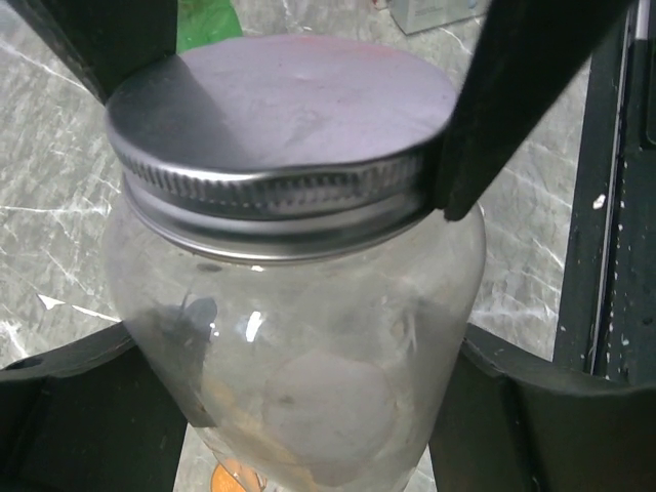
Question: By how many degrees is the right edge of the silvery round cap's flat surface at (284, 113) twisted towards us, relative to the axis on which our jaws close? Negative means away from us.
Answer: 2

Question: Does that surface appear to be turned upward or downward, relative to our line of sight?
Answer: up

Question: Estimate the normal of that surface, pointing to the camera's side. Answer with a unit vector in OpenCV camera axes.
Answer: x=-0.03, y=-0.68, z=-0.73

